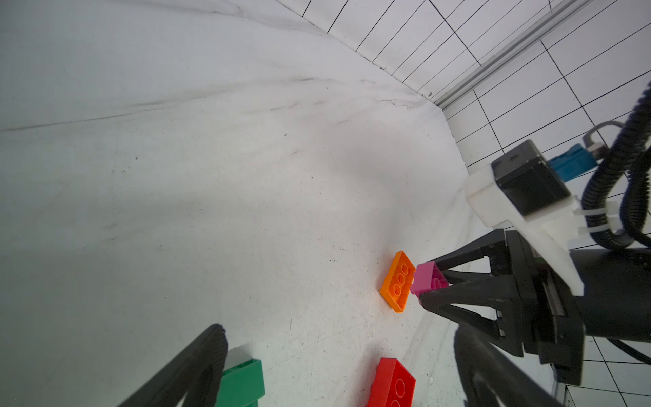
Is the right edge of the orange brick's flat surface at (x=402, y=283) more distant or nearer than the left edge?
more distant
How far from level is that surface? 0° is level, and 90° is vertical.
5°
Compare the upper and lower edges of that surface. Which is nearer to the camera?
lower
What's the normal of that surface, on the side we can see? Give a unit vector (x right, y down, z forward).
x=0.62, y=-0.29, z=-0.73
